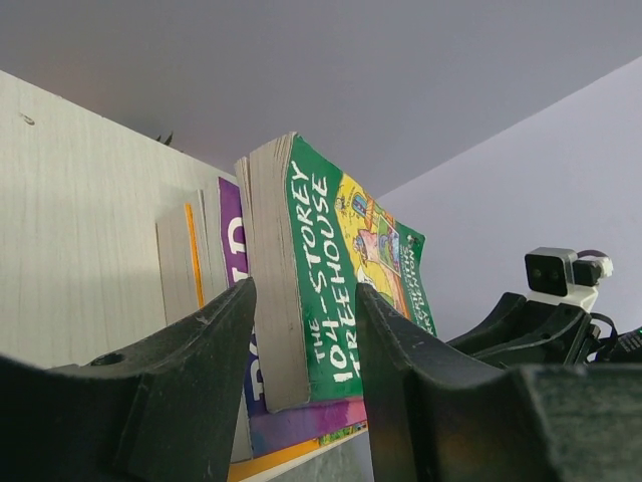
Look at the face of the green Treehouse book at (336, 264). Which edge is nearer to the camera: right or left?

Left

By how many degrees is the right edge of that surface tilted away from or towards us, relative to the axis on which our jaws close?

Away by 59 degrees

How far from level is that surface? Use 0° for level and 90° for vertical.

10 degrees

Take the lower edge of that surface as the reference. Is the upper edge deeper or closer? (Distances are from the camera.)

Deeper

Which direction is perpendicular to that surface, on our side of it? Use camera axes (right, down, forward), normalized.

(0.86, -0.26, -0.45)

